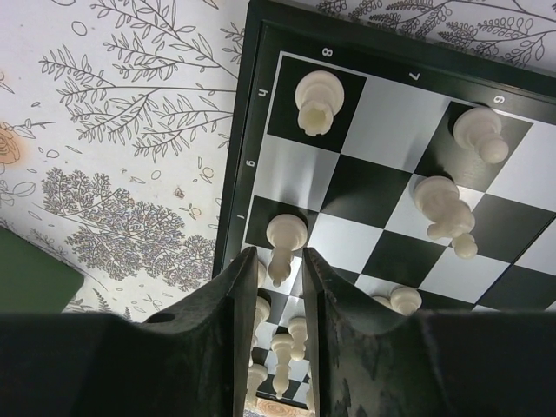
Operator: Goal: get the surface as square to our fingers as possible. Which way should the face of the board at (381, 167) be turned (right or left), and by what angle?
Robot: turn it right by 9 degrees
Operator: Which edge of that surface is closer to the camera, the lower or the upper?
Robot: the upper edge
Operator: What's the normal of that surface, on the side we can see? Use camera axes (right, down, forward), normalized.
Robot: [-0.16, 0.58, -0.80]
